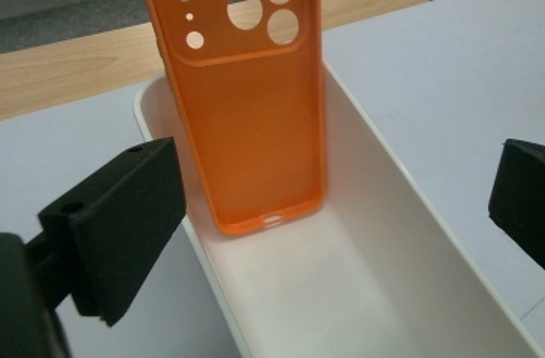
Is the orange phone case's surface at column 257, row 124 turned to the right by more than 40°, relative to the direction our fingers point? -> nope
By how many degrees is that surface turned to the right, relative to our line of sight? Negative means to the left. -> 12
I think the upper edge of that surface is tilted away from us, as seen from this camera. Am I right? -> nope
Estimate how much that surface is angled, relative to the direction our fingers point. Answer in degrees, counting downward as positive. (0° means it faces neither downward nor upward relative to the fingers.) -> 18
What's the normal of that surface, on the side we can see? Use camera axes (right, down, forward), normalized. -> x=0.24, y=0.54, z=-0.81
